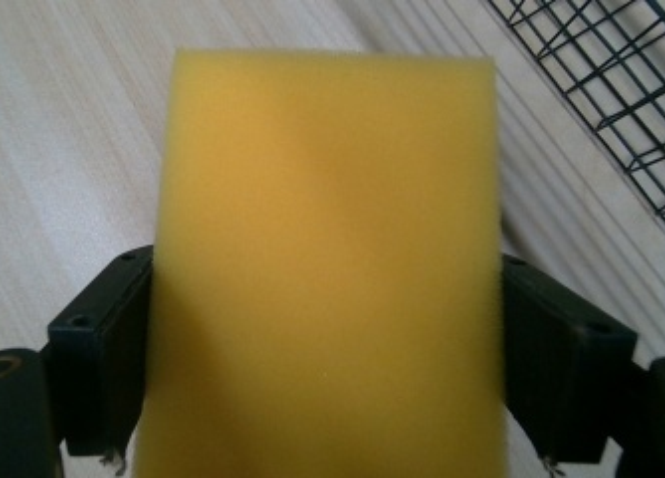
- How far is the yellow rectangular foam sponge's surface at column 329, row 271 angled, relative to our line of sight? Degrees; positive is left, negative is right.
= -7
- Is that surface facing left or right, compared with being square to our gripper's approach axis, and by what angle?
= left by 1°
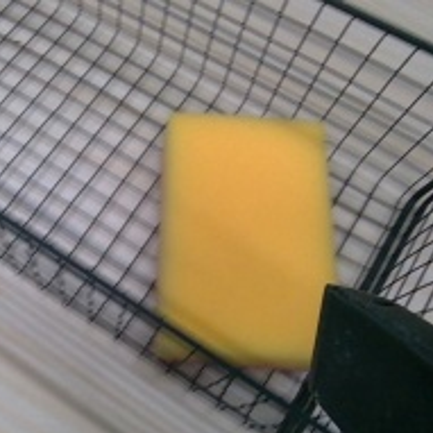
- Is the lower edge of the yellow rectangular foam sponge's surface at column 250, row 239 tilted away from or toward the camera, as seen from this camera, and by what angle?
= toward the camera by 23°
